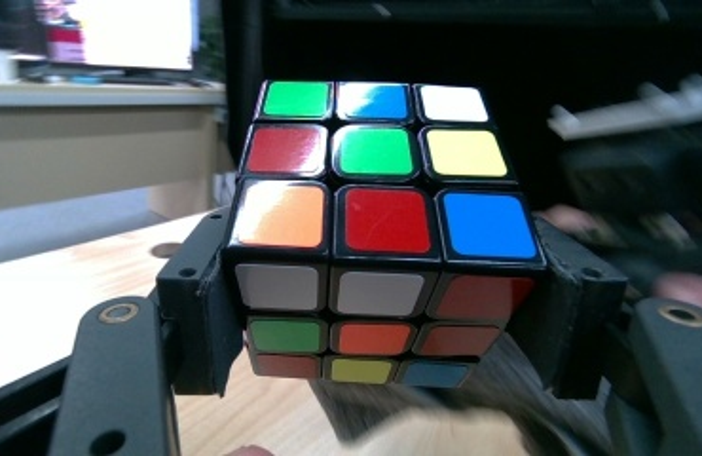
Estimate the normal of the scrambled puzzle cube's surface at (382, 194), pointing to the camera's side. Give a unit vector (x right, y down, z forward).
x=0.06, y=-0.61, z=-0.79

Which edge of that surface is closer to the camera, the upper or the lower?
The lower edge

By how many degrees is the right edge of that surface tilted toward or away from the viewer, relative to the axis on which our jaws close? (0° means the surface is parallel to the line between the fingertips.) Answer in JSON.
{"direction": "away", "degrees": 1}

